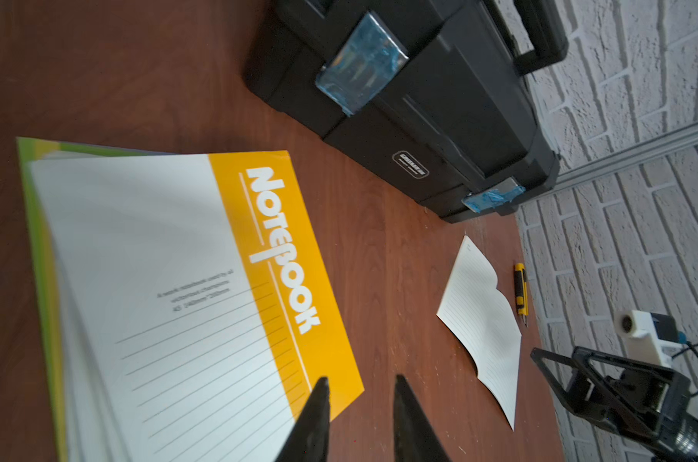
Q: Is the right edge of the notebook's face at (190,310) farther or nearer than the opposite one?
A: Farther
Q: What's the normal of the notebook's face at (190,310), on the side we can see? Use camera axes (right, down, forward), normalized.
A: (0.62, -0.26, -0.74)
